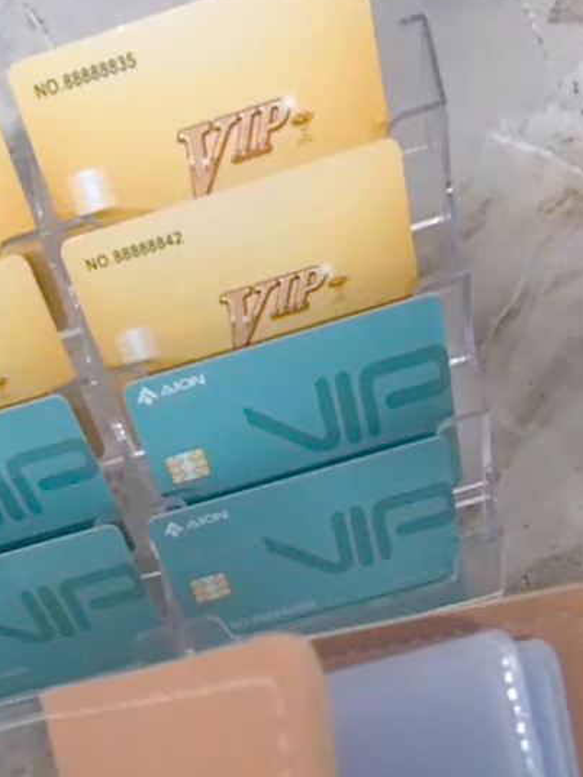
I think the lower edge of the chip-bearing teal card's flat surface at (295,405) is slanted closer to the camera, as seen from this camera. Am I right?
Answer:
nope
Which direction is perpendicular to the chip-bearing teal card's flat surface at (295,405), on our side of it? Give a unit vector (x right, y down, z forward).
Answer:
[0.08, 0.48, -0.88]
